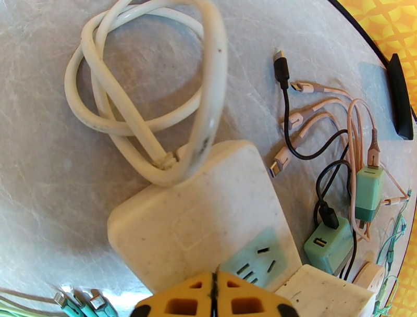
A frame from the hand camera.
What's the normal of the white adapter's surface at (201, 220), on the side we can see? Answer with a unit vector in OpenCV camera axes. x=0.40, y=0.00, z=-0.92
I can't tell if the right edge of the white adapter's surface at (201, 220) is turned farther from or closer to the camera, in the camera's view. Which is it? farther from the camera
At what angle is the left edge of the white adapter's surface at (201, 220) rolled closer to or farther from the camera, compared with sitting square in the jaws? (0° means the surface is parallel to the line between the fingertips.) closer to the camera by 24°
